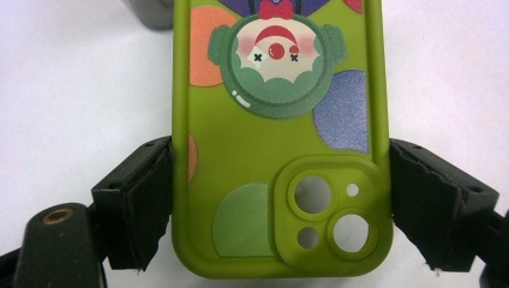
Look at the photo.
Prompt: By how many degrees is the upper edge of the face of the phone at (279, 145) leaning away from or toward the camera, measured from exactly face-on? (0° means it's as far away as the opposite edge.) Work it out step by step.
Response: Normal (right, down, forward): x=-0.01, y=-0.09, z=-1.00
Result: 5 deg away.

